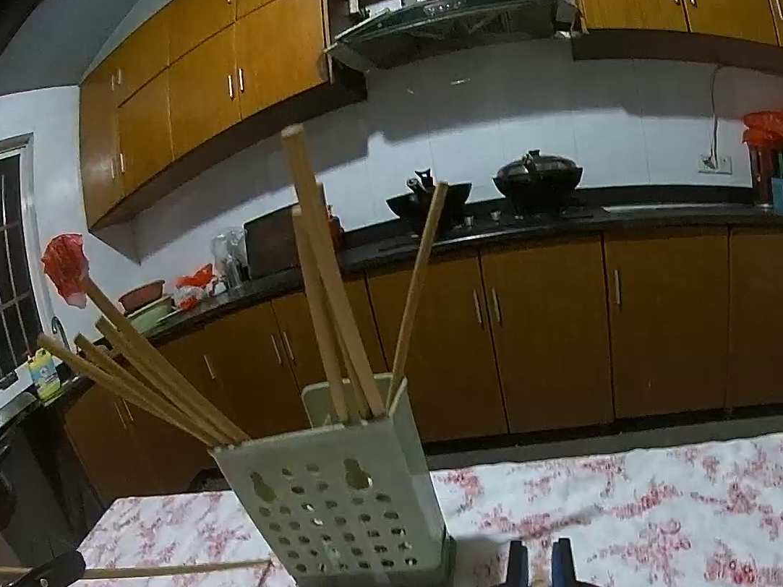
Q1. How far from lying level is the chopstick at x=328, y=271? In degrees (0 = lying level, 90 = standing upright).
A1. 61°

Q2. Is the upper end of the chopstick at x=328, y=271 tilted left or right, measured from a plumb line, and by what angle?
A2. 3° left

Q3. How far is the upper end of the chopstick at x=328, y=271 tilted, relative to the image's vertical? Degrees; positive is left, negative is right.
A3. 16

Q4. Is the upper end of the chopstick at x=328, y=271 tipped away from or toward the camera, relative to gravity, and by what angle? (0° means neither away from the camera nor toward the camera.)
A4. 29° toward

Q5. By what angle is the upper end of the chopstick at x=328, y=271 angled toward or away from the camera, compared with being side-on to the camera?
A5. 38° toward

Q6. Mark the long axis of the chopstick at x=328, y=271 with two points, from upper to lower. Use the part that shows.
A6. x=292, y=125 and x=378, y=417

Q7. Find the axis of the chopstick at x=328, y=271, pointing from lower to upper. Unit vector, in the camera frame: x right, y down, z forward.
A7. x=-0.17, y=-0.77, z=-0.62

